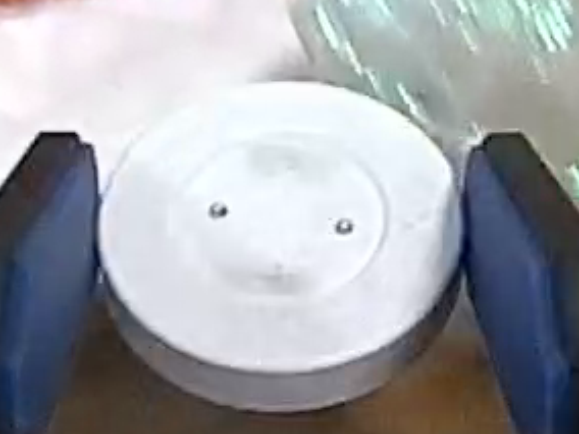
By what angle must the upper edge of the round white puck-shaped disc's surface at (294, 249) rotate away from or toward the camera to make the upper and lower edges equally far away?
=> turn it toward the camera by 35 deg
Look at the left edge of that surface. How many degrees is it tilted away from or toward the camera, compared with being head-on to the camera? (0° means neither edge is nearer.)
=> away from the camera by 3 deg
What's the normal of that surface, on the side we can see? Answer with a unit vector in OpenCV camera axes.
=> (-0.05, -0.59, -0.81)
